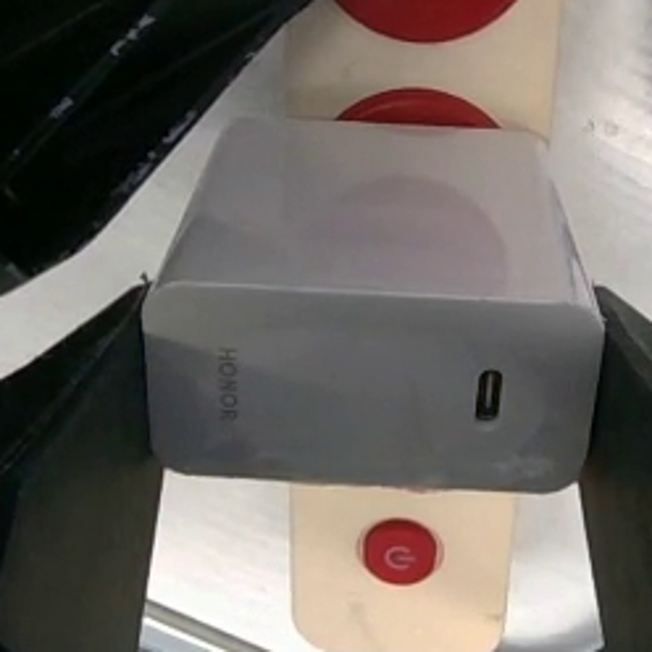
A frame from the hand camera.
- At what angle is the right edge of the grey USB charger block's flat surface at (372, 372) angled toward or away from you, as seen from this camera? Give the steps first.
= Normal (right, down, forward): x=-0.08, y=0.49, z=-0.87
Result: 3° toward
